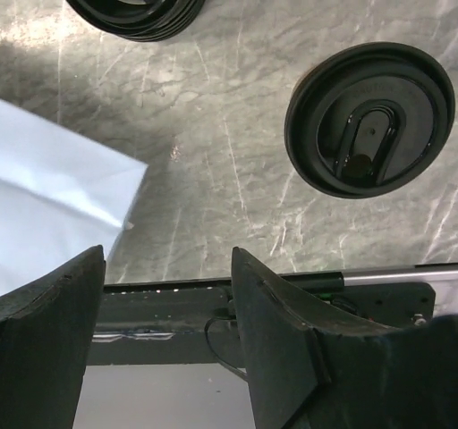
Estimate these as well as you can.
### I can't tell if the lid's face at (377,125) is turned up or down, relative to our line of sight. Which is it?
down

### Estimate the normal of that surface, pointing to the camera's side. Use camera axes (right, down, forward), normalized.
x=-0.02, y=0.43, z=-0.90

